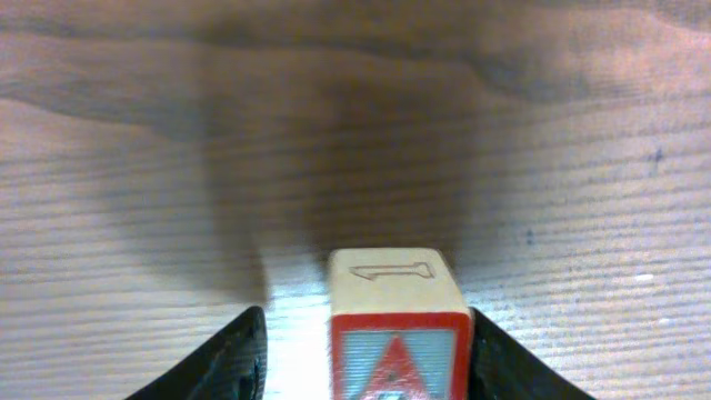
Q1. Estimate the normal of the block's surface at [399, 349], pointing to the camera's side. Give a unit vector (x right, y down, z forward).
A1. [0.01, 0.18, -0.98]

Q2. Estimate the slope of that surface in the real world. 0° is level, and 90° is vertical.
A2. 7°

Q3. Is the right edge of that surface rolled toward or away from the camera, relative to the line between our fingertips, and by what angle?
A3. 1° away from the camera

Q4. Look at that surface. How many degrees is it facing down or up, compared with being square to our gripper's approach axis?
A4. 16° up

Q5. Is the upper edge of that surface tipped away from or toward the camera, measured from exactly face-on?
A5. toward the camera

